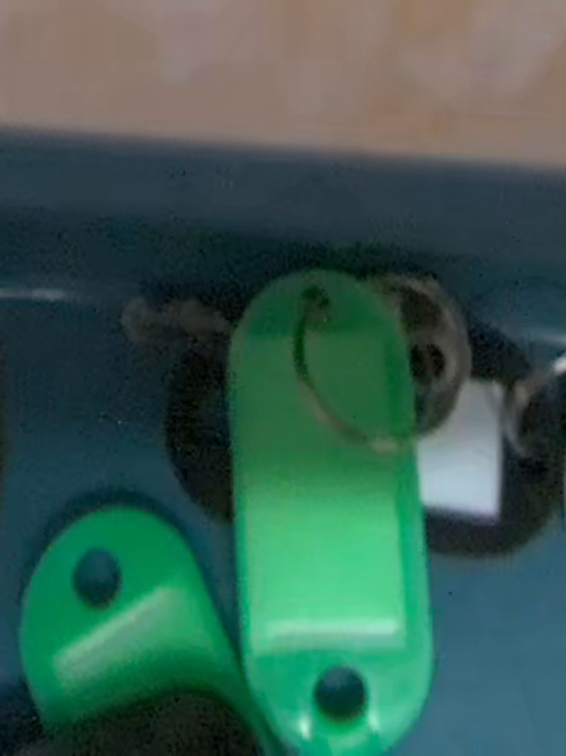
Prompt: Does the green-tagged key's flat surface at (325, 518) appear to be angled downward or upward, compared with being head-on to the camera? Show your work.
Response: Normal (right, down, forward): x=-0.03, y=0.25, z=-0.97
Result: down

